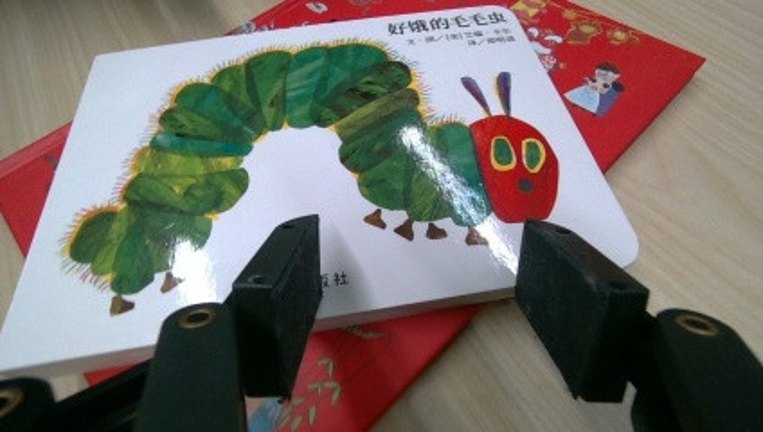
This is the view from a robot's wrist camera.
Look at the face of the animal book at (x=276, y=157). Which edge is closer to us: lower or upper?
The lower edge.

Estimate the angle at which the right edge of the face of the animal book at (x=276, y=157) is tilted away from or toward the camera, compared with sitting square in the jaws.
Toward the camera by 3°.

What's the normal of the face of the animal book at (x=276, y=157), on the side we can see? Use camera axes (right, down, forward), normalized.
(-0.04, -0.50, -0.86)

